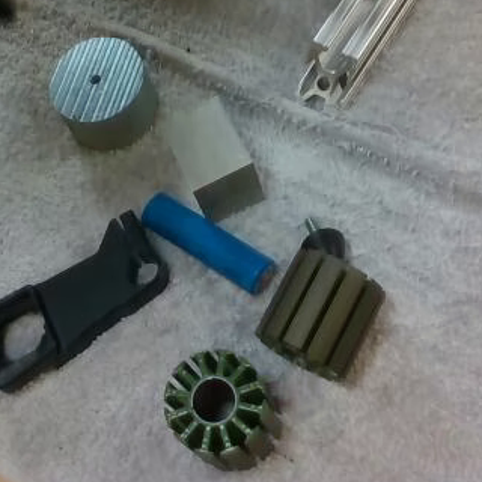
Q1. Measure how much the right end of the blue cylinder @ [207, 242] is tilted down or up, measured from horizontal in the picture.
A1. Down by 33 deg.

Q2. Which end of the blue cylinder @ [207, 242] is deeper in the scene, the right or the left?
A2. The left end.

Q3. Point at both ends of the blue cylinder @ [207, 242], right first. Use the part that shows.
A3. [268, 281] and [147, 204]

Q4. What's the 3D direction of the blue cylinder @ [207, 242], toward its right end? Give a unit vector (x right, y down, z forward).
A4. x=0.79, y=0.49, z=-0.36

